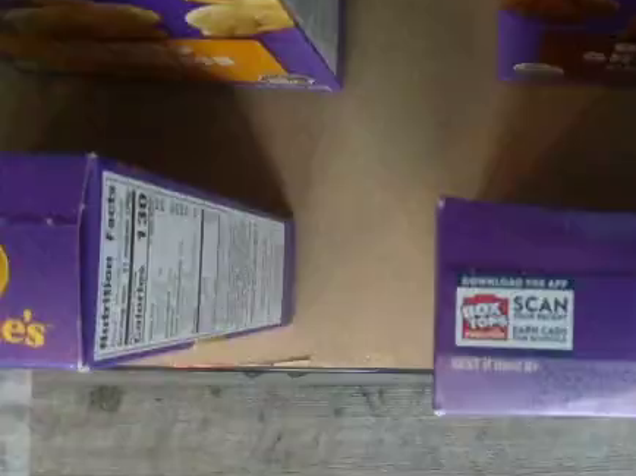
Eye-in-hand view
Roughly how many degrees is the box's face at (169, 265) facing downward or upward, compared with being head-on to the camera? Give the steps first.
Normal (right, down, forward): (0.98, 0.02, -0.19)
Result: 4° down
